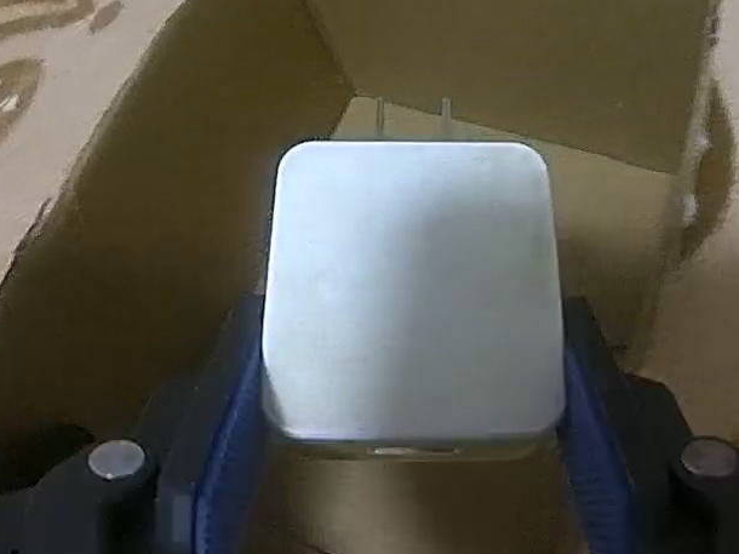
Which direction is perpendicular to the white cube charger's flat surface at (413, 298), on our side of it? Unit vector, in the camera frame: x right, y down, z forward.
(-0.06, -0.25, -0.97)
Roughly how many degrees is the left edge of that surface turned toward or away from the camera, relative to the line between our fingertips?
1 degree away from the camera
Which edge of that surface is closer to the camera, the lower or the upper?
The lower edge
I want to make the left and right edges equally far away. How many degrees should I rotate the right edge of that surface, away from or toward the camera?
0 degrees
